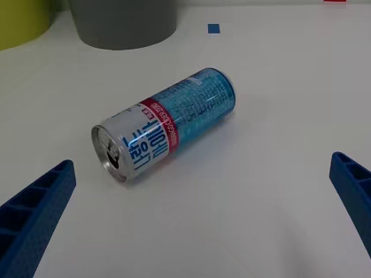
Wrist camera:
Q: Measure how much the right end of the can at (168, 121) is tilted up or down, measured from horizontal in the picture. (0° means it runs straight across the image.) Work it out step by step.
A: Ends: right (231, 81); left (101, 163)
Result: 32 degrees up
